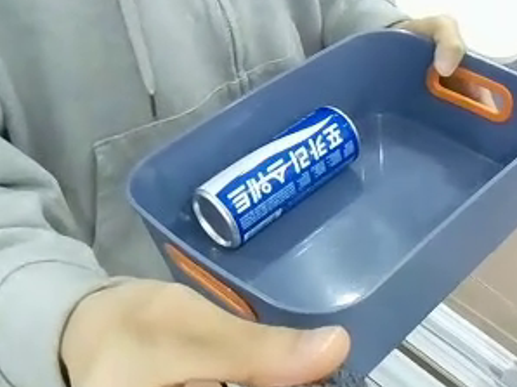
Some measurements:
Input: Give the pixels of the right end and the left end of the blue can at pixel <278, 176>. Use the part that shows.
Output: <355, 126> and <203, 229>
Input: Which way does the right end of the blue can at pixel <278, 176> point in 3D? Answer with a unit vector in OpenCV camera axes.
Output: (0.74, -0.52, 0.43)
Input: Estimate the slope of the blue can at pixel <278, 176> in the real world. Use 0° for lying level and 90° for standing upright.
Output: 5 degrees
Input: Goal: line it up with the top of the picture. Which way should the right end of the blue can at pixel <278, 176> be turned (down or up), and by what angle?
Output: turn it down by 34 degrees
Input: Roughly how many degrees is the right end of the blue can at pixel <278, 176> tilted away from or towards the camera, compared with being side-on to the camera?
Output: away by 29 degrees
